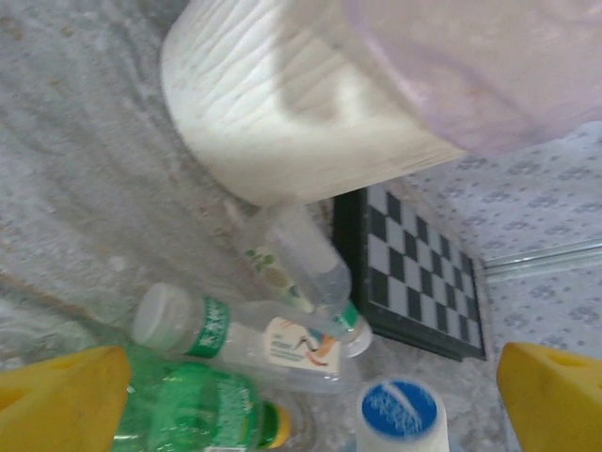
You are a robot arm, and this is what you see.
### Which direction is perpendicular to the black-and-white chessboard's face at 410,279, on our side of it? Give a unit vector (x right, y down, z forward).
x=0.73, y=-0.26, z=-0.64

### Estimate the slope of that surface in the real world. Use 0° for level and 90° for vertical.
1°

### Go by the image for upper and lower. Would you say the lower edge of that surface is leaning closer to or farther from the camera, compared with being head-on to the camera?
closer

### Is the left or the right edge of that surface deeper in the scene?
right

